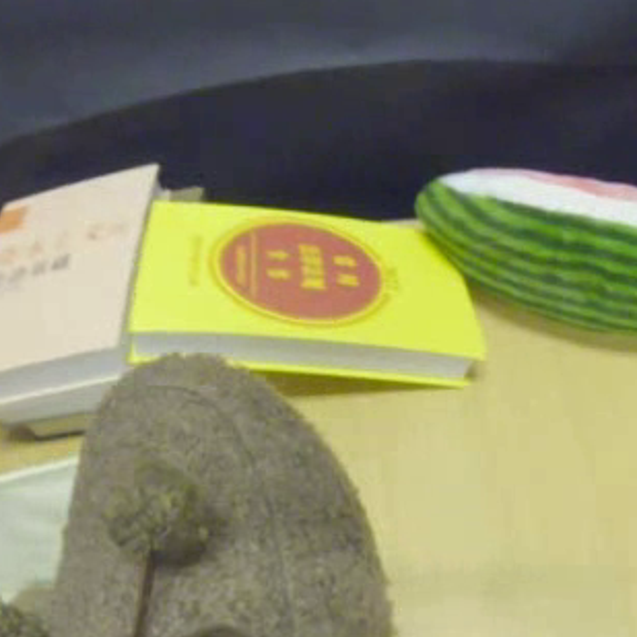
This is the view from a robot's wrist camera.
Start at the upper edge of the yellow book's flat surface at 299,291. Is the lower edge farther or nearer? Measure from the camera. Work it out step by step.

Normal (right, down, forward): [0.23, -0.71, -0.67]
Result: nearer

